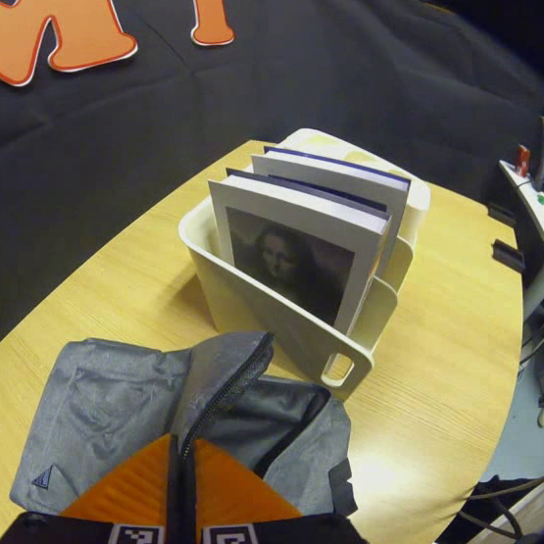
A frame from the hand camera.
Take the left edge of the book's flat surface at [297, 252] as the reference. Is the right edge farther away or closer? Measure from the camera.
Closer.

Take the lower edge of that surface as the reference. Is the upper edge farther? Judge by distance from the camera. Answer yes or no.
No.

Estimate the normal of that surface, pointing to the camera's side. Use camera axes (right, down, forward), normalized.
(-0.57, 0.58, -0.58)

